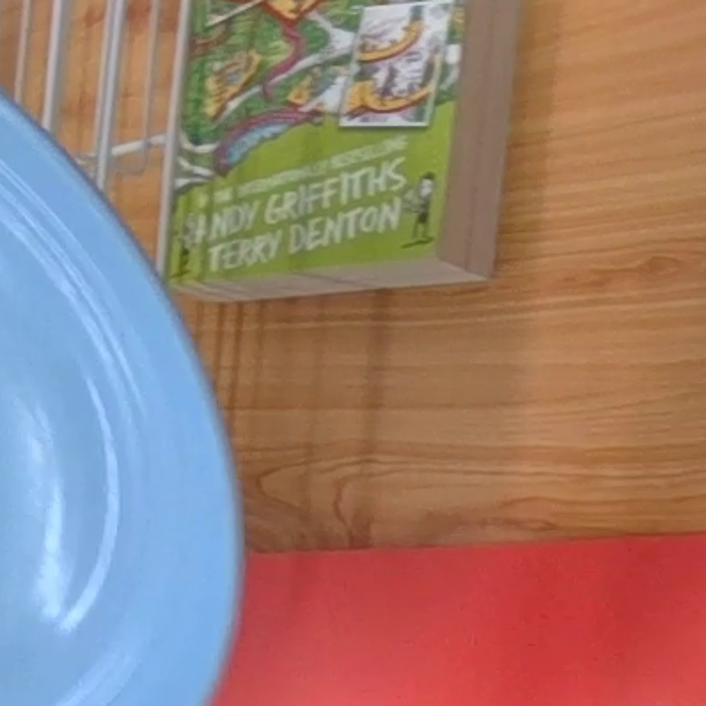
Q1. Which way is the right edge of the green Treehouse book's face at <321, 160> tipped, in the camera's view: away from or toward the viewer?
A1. Toward the viewer

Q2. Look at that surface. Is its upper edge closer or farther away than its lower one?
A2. Farther away

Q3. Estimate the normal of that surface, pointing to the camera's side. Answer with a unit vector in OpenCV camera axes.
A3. x=-0.66, y=-0.23, z=-0.72

